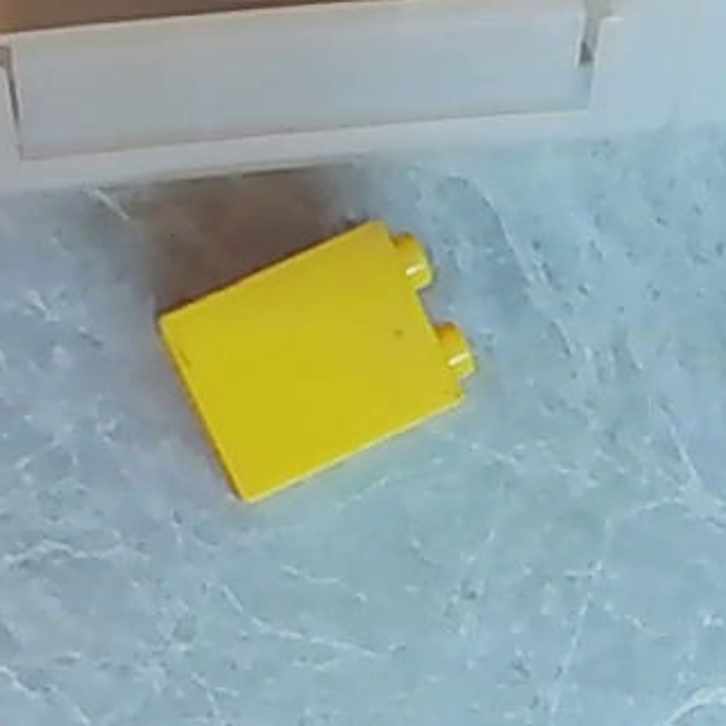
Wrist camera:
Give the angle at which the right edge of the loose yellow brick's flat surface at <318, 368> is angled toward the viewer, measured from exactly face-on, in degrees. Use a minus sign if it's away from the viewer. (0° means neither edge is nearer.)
-6

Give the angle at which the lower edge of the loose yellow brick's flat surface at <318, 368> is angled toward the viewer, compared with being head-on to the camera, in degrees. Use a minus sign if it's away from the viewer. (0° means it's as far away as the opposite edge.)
2

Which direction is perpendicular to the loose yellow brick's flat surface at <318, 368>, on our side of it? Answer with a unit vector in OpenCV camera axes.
[0.13, -0.04, -0.99]

